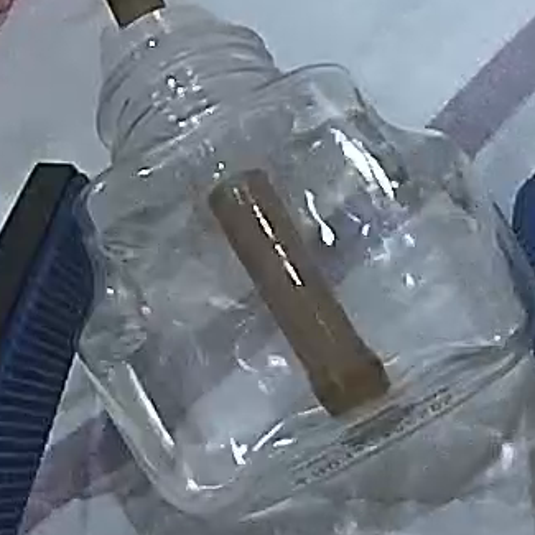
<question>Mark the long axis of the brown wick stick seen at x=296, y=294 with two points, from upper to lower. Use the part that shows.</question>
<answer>x=231, y=178 and x=363, y=408</answer>
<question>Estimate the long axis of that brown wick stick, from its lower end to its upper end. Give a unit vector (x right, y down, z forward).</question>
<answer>(-0.45, -0.82, 0.35)</answer>
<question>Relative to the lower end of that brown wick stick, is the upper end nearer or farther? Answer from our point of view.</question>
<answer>farther</answer>
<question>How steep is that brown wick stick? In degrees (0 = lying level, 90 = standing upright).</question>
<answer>3°</answer>
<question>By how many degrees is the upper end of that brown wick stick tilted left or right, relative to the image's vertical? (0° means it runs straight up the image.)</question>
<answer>left by 30°</answer>
